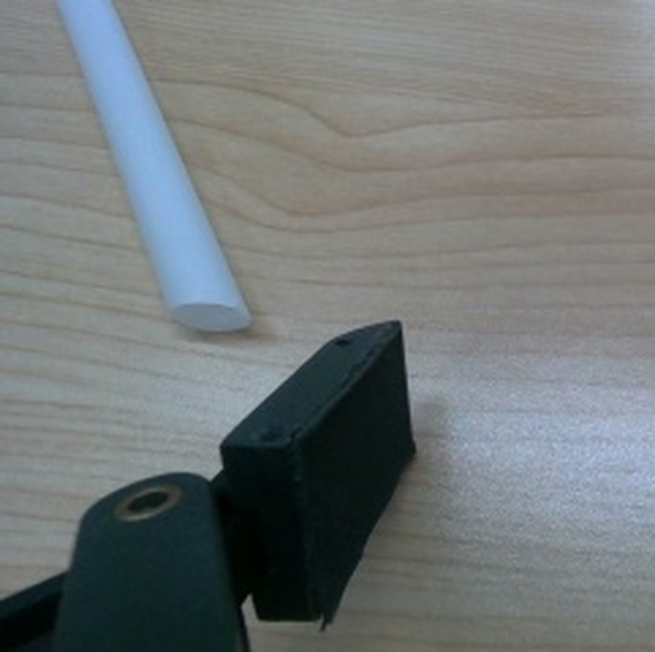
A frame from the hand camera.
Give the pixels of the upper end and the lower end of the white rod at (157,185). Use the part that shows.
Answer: (83,0) and (216,336)
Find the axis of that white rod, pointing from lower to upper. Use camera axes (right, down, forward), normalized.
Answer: x=-0.34, y=-0.73, z=0.59
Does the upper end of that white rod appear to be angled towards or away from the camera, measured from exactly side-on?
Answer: Away from the camera.
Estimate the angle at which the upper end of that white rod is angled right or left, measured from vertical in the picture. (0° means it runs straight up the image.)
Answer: 22 degrees left.
